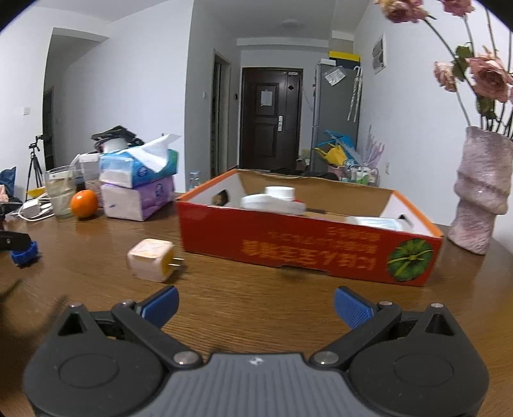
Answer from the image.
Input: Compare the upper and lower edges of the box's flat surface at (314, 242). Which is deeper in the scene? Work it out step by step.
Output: Normal (right, down, forward): (-0.24, 0.36, -0.90)
Result: Lower.
